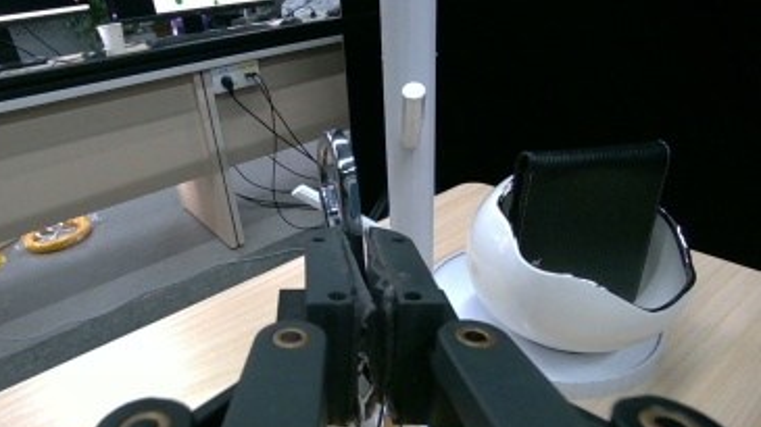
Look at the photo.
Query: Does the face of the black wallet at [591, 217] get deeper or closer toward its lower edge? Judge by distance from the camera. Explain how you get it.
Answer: Normal (right, down, forward): x=0.28, y=0.32, z=-0.91
Result: Deeper.
